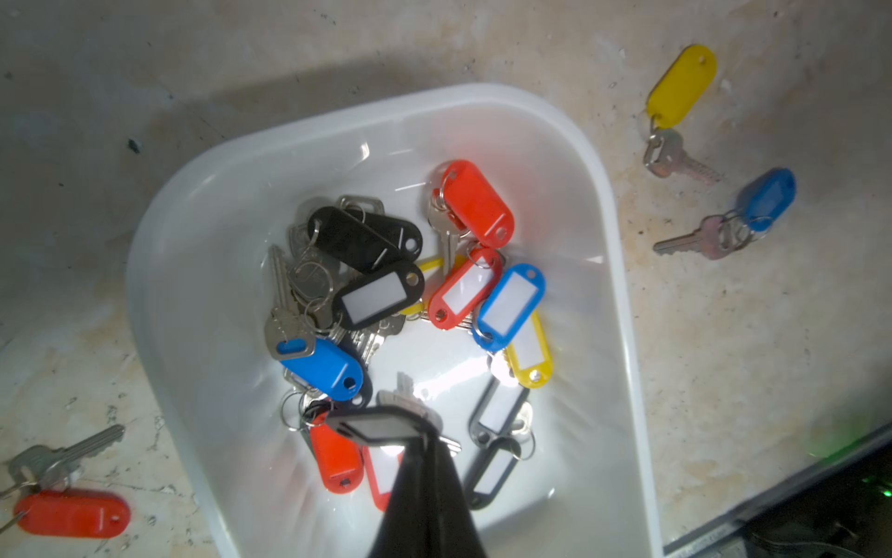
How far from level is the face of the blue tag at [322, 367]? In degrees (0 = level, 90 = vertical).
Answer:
7°
